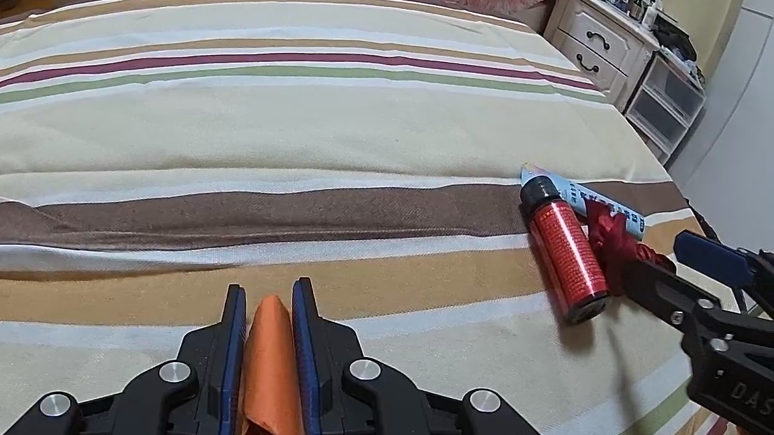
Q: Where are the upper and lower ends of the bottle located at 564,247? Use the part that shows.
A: 530,179 and 591,318
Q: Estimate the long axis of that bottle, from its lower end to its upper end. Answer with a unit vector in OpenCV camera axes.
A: (-0.15, -0.74, 0.65)
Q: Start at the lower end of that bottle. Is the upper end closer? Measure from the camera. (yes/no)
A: No.
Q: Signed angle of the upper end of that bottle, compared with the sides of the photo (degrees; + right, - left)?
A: -24
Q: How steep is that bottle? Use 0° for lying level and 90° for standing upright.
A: 4 degrees.
